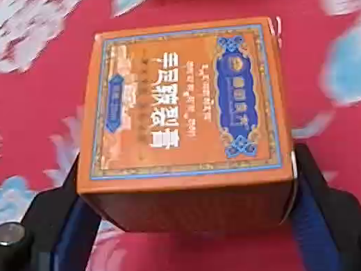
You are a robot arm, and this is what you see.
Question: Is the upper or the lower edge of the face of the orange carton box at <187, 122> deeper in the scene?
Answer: upper

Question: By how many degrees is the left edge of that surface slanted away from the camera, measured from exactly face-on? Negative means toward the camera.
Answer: 9

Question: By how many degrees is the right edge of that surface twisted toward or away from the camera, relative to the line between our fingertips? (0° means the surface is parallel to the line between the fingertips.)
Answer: toward by 8 deg

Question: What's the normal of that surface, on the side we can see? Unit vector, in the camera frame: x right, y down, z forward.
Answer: [-0.16, -0.37, -0.91]

